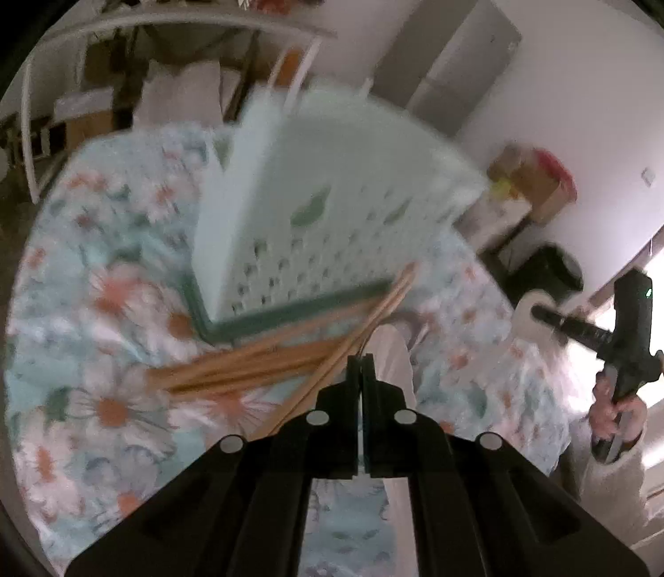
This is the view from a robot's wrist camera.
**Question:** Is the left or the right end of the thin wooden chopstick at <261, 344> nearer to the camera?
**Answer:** The left end

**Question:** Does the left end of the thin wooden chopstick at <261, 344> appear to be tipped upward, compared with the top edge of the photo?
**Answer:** No

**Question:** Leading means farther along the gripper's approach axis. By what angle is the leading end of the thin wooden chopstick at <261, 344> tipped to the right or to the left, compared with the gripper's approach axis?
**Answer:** To the right by 47°

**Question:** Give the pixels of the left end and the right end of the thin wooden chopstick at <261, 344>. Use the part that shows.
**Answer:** <148, 387> and <377, 299>

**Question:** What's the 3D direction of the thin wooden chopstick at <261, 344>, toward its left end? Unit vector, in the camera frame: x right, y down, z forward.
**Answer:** [-0.78, 0.24, -0.58]

